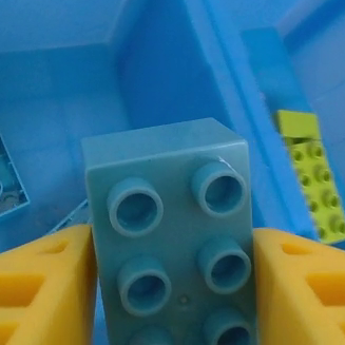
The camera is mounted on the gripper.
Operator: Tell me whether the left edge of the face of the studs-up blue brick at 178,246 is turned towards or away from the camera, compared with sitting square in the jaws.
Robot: towards
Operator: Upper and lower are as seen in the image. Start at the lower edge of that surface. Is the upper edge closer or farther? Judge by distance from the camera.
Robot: closer
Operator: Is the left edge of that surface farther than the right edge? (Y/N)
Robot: N
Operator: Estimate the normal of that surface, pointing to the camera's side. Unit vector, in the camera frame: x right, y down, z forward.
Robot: (0.16, 0.34, -0.93)
